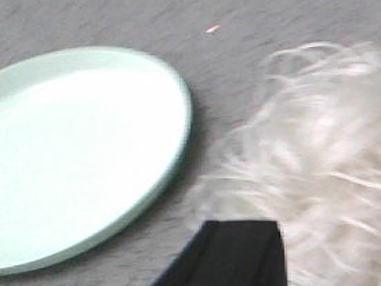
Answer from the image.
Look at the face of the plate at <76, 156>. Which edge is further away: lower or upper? The upper edge.
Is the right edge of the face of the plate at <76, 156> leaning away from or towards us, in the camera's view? Towards us.
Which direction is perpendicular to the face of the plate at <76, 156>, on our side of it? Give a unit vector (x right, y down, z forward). x=-0.31, y=-0.64, z=-0.70
